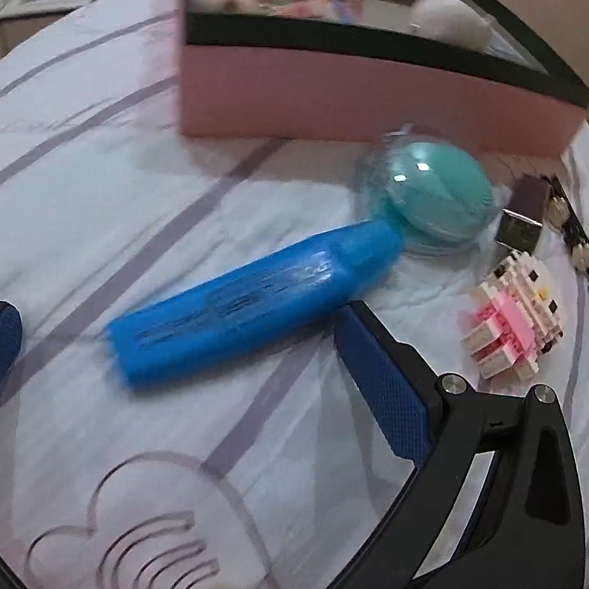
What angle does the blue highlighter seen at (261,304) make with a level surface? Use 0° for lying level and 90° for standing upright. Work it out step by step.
Ends: right (398,231); left (117,363)
Axis, left to right (right, down, forward): [0.83, -0.40, 0.38]
Up: [0.27, -0.42, -0.87]
Result: 4°

